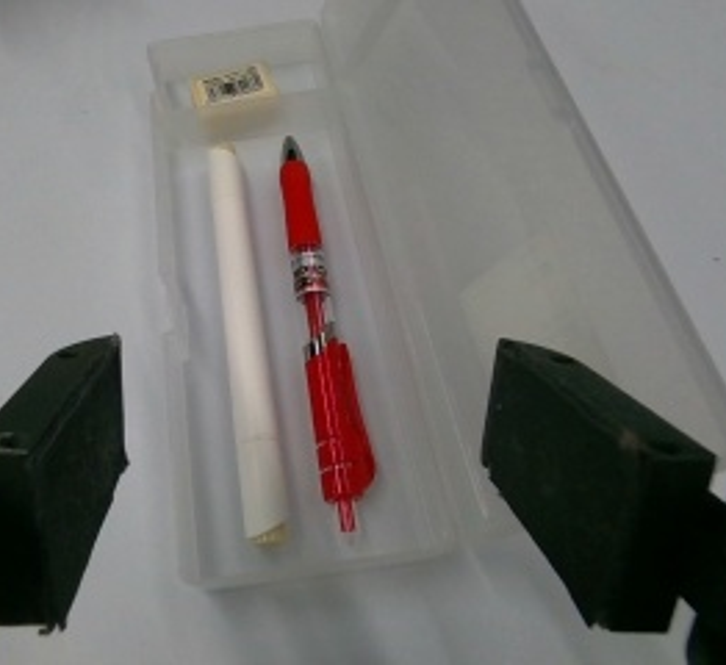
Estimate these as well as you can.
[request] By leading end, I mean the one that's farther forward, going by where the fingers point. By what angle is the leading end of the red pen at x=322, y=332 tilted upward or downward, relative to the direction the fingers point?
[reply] Up by 45°
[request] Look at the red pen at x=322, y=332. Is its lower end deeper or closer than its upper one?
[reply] Closer
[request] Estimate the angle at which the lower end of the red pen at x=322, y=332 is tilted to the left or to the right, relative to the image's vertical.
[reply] Right by 10°
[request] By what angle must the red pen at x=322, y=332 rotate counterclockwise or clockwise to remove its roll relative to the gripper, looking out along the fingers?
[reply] Turn it CW by 8°
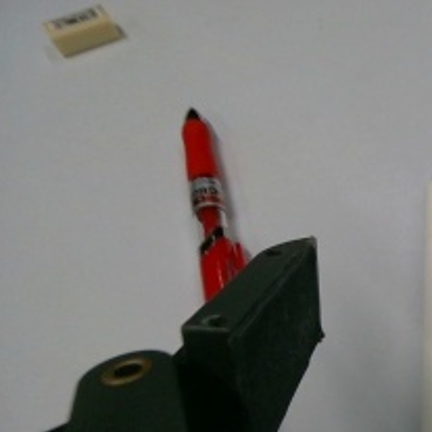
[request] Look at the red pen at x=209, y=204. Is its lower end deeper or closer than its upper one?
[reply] Closer
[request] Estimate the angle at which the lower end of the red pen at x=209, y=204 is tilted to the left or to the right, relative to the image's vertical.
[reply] Right by 11°
